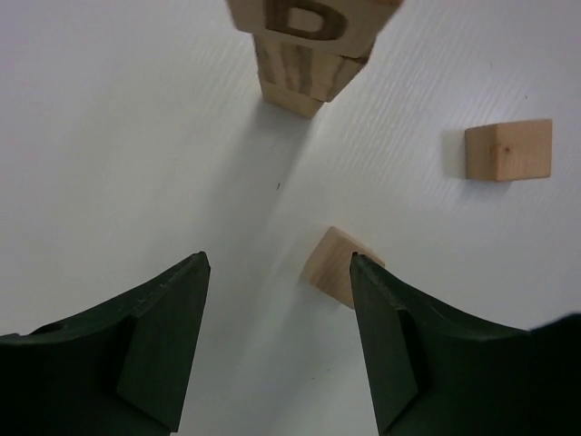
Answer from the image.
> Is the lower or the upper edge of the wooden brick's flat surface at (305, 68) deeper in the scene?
the lower edge
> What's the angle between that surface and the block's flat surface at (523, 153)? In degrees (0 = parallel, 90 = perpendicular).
89 degrees
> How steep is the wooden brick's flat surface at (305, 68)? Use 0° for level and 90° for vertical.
89 degrees
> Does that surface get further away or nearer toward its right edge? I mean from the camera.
nearer
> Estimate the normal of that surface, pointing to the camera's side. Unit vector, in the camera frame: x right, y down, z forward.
x=-0.32, y=0.94, z=0.15
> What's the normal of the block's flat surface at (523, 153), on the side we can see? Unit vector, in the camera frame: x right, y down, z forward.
x=0.01, y=0.15, z=-0.99
